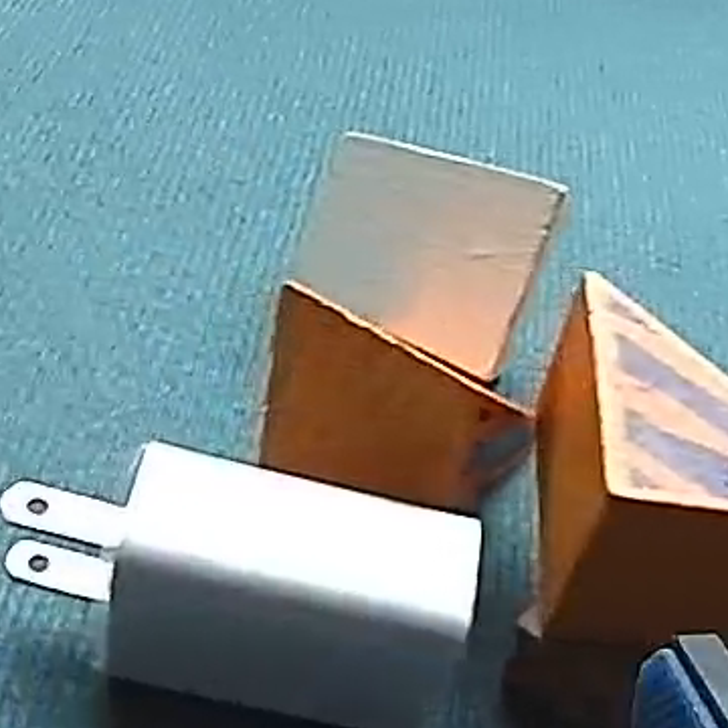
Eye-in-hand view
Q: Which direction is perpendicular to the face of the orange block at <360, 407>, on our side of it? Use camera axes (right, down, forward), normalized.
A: (-0.54, 0.52, -0.66)
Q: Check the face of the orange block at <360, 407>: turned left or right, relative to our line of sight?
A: left
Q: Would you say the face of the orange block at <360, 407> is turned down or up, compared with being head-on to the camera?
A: down
